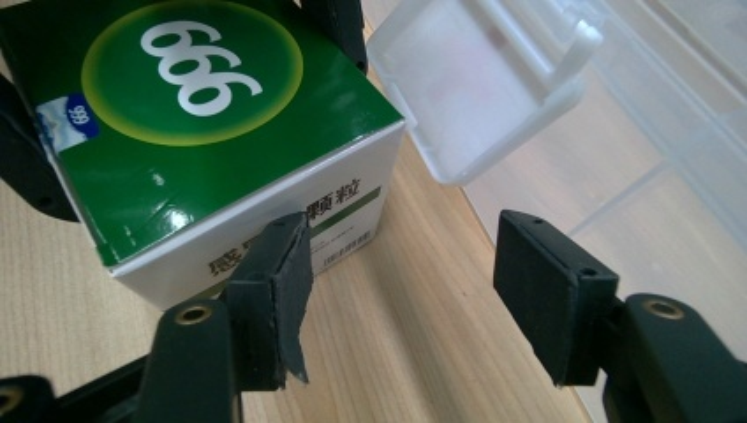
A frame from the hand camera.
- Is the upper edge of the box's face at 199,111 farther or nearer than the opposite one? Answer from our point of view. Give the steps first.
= Normal (right, down, forward): (0.11, -0.49, -0.87)
Result: Farther
